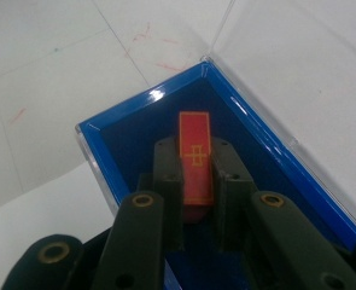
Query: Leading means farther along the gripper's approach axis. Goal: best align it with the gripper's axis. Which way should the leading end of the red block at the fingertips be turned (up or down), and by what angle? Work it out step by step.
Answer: Ends: upper (x=192, y=111); lower (x=200, y=222)
Axis, lower to upper (right, down, forward): (-0.04, -0.91, 0.42)
Fingers: (-0.04, -0.31, 0.95)
Result: Turn it down by 47 degrees.
